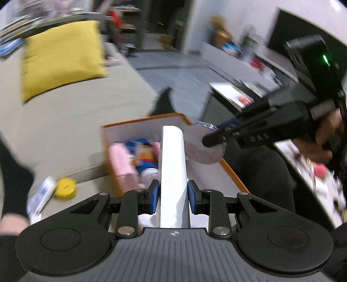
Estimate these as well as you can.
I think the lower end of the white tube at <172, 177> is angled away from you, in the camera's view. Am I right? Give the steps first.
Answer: Ends: lower <173, 228>; upper <171, 125>
Axis, upper to lower (right, down, forward): [0.02, 0.73, -0.68]
Result: No.
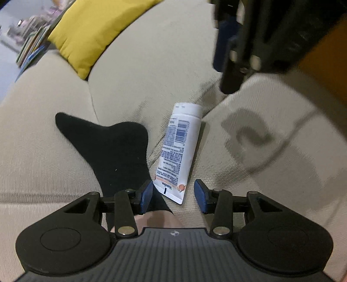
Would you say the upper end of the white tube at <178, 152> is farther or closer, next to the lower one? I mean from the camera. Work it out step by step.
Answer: Ends: upper <191, 103>; lower <165, 200>
Axis, lower to upper (right, down, forward): [0.25, -0.97, -0.08]
Result: Closer.
